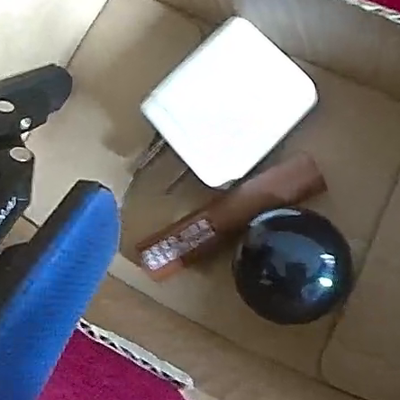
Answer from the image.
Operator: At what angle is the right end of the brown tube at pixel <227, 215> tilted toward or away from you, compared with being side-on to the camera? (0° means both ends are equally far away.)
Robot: 7° toward.
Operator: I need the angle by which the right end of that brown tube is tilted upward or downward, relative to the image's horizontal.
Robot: 32° up.
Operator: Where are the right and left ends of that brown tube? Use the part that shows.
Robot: <314, 161> and <141, 268>
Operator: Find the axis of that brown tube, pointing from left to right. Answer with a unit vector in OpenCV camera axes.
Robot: [0.84, -0.53, -0.14]
